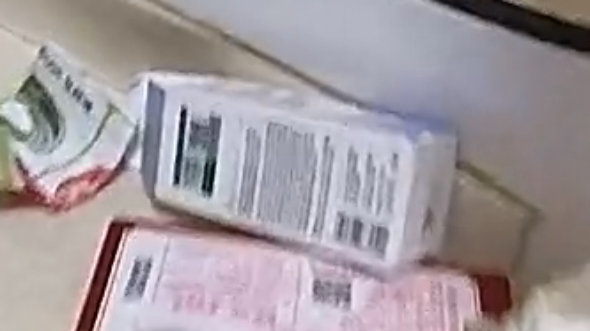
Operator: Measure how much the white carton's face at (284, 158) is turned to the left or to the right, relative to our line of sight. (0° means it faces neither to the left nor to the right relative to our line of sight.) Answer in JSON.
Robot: {"direction": "left", "degrees": 30}
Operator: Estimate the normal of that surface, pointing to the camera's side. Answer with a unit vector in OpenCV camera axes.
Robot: x=-0.49, y=0.03, z=-0.87
